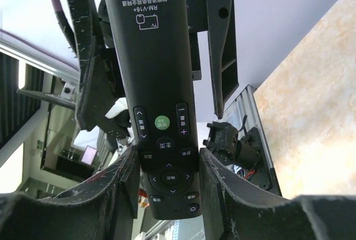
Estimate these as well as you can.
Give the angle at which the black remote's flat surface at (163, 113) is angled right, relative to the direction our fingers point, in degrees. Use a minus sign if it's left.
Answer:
0
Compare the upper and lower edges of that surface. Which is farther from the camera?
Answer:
The lower edge.
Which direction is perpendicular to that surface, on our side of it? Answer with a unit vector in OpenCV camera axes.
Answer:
[0.01, 0.37, -0.93]
